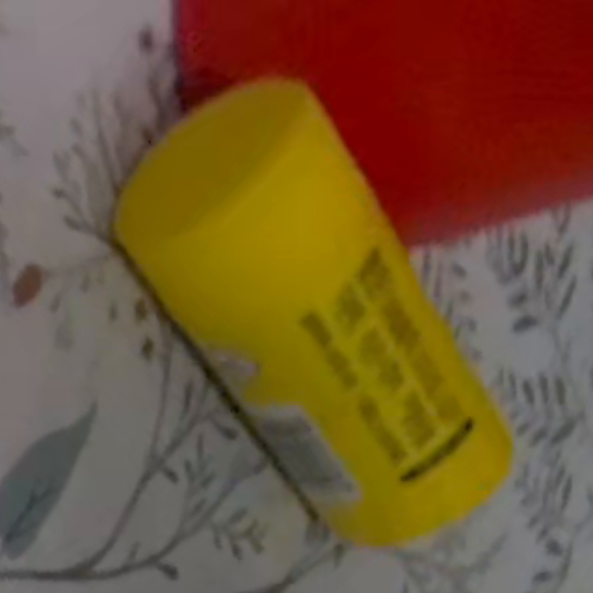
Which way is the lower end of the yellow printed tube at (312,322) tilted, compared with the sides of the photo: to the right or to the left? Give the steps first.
Ends: lower (436,531); upper (188,115)
Result: right

